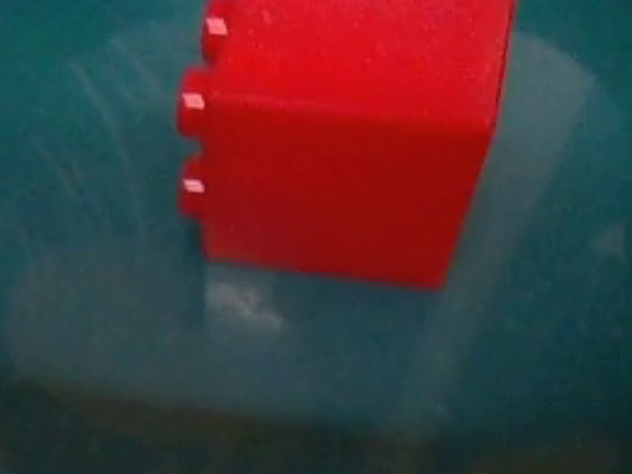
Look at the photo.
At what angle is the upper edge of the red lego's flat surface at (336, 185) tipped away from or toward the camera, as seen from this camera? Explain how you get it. Normal (right, down, forward): (-0.14, 0.69, -0.71)
Result: 42° toward
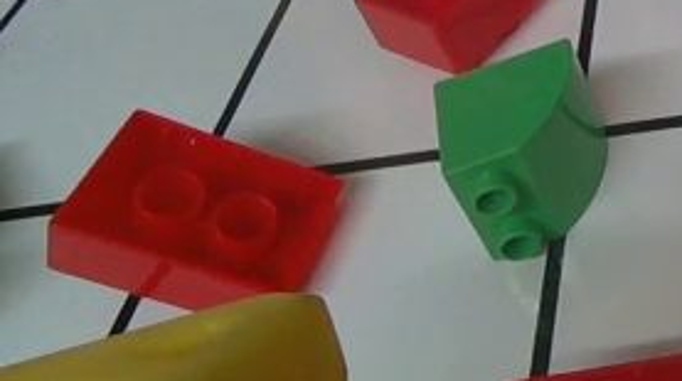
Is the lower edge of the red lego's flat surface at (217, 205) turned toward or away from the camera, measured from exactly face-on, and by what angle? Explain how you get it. Normal (right, down, forward): (0.14, -0.50, -0.86)
Result: 30° toward
